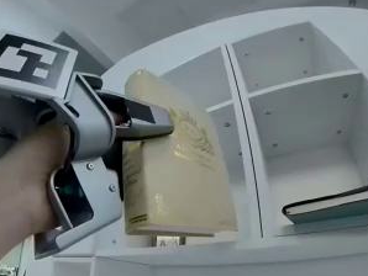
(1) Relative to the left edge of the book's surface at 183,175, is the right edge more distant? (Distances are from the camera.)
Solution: yes
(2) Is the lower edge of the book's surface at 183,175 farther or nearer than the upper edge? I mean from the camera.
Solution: nearer
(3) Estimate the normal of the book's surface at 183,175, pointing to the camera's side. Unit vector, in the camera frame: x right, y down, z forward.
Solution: (0.70, -0.46, -0.54)
